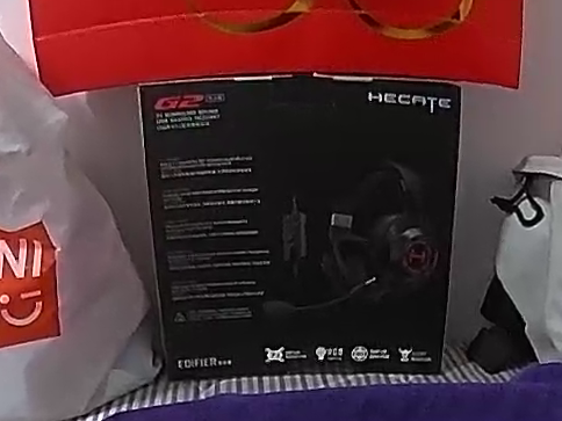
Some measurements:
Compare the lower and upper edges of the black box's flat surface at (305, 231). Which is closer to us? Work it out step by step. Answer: Normal (right, down, forward): [0.06, 0.18, -0.98]
Result: Upper
